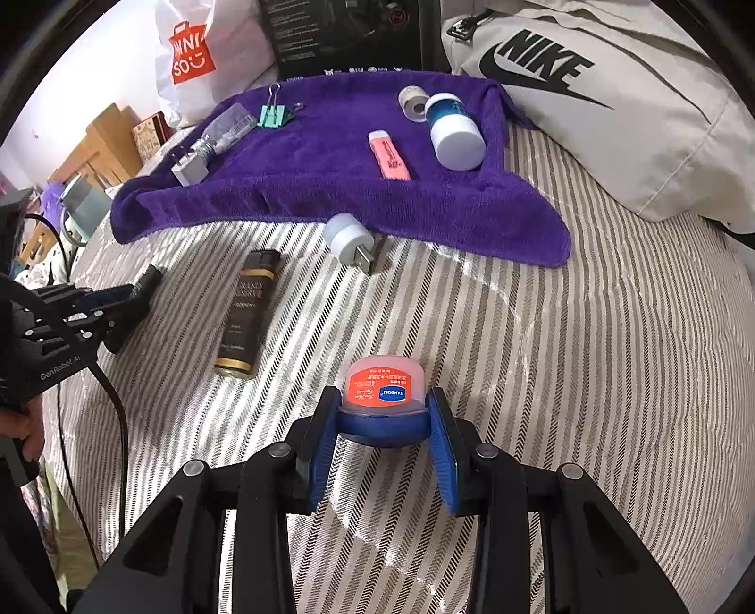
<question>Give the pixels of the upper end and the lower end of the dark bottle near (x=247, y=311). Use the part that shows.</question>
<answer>(x=266, y=247) and (x=233, y=377)</answer>
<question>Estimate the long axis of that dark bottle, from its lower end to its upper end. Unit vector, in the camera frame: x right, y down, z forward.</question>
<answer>(0.06, -0.90, 0.44)</answer>
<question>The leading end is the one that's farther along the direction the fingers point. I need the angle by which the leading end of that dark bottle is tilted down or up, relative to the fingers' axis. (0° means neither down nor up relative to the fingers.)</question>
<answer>Up by 52°</answer>
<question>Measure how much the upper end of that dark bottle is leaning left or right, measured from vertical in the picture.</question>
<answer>Right by 14°</answer>
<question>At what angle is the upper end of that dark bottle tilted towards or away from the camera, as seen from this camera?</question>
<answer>Away by 22°</answer>
